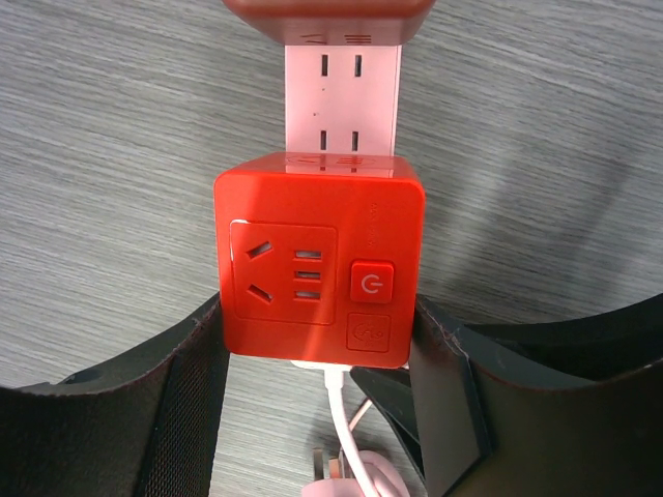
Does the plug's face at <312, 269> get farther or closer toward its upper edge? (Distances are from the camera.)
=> Closer
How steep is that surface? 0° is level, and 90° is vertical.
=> 2°
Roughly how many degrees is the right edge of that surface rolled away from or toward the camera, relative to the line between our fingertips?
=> 5° toward
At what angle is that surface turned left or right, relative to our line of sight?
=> 8° left
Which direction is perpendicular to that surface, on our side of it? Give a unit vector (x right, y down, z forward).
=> x=-0.08, y=0.28, z=-0.96
